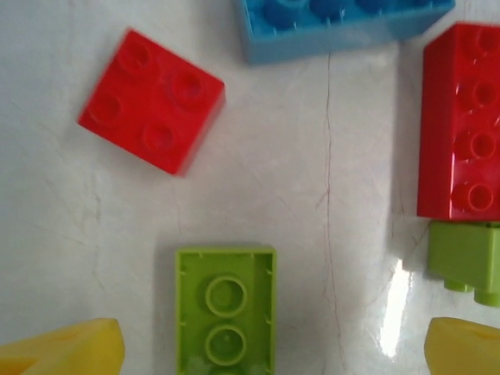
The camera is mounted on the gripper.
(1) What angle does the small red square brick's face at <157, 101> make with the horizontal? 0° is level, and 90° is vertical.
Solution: 4°
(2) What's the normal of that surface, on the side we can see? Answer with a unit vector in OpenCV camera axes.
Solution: (0.12, -0.03, -0.99)
